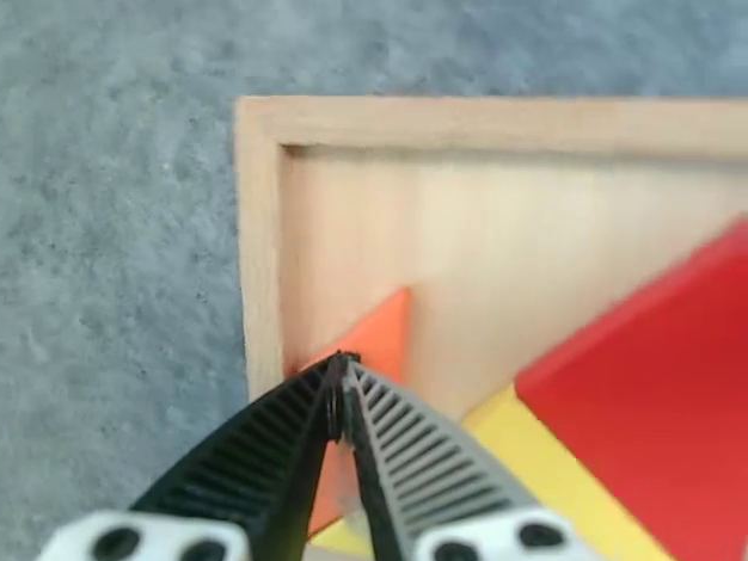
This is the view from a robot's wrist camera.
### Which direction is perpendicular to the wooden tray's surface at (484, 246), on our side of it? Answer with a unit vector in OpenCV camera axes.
(-0.22, 0.28, -0.93)

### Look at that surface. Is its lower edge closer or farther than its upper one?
farther

